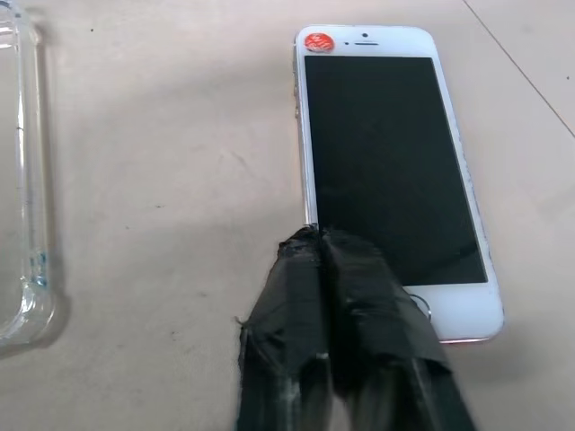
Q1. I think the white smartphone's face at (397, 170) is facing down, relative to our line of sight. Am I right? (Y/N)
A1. N

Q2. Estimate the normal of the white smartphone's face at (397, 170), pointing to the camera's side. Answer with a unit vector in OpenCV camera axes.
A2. [0.06, -0.39, -0.92]

